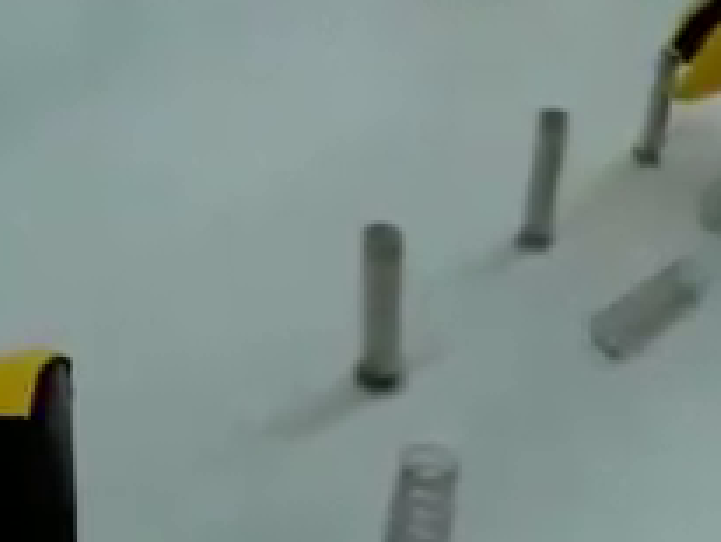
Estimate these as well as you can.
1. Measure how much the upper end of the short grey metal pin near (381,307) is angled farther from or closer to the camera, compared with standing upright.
Closer to the camera by 1°.
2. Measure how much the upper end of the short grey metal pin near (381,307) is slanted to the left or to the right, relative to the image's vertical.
To the right by 1°.
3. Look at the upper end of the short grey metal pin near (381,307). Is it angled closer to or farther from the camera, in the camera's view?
Closer to the camera.
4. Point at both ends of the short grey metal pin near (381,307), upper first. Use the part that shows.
(383,225) and (380,390)
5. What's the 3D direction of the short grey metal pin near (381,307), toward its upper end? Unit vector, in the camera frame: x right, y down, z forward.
(0.01, -0.76, -0.65)
